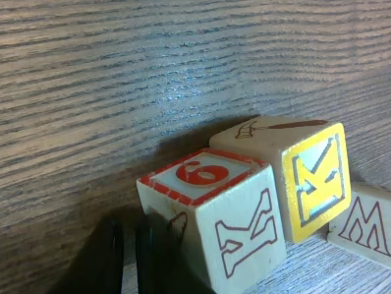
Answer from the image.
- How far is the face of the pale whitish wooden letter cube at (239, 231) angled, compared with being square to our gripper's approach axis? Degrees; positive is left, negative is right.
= -29
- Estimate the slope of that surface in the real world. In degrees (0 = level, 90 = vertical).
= 2 degrees
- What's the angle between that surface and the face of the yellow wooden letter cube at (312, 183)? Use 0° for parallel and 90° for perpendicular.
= 1 degree
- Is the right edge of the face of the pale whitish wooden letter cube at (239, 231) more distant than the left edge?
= yes
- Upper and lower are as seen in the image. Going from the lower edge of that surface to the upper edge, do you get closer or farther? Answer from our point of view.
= closer
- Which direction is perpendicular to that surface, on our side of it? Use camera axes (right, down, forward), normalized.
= [0.61, 0.10, -0.79]
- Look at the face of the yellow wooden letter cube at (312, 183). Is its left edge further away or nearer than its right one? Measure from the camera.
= nearer
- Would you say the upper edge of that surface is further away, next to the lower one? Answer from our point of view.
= no
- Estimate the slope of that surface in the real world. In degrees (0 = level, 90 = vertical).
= 2 degrees
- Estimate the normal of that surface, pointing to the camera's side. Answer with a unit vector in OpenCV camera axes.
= [0.61, 0.11, -0.78]
